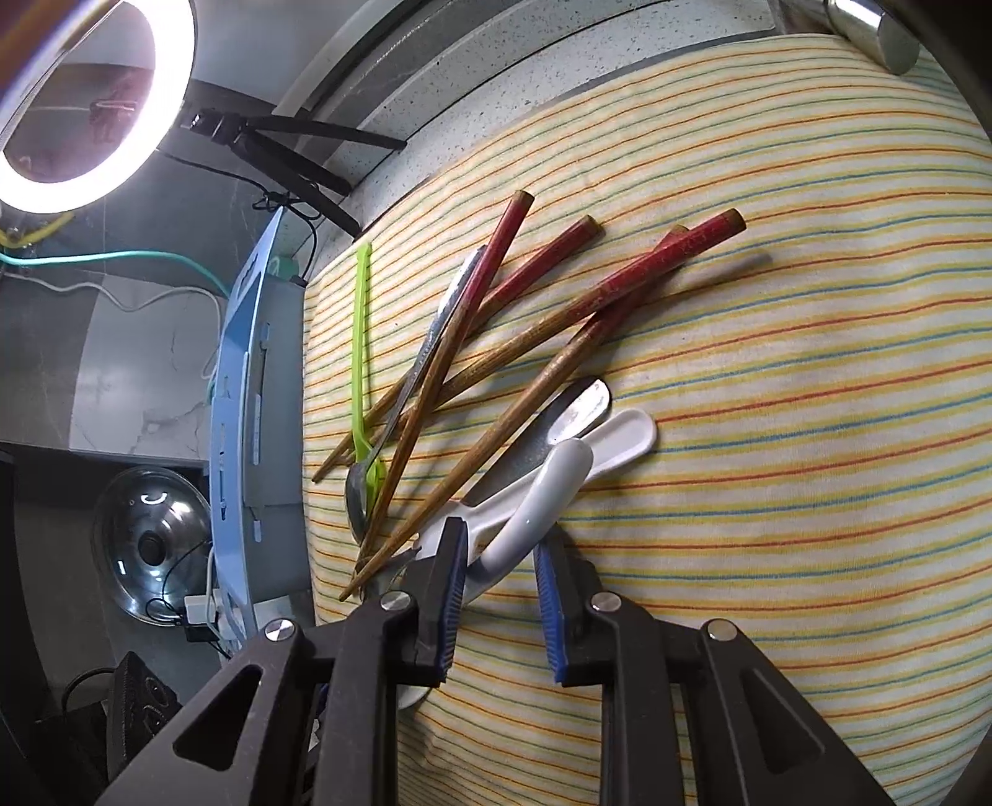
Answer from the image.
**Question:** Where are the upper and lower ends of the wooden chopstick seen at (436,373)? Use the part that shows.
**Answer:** (526,192) and (361,561)

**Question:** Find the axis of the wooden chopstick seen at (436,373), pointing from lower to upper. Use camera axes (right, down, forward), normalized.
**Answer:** [0.44, -0.83, -0.34]

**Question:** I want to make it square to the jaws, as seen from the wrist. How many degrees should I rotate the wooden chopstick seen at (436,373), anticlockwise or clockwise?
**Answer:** Turn it anticlockwise by 26 degrees

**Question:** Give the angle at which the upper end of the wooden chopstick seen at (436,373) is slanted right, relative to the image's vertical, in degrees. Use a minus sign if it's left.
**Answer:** 24

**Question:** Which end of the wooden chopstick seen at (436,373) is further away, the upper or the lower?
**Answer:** The lower end

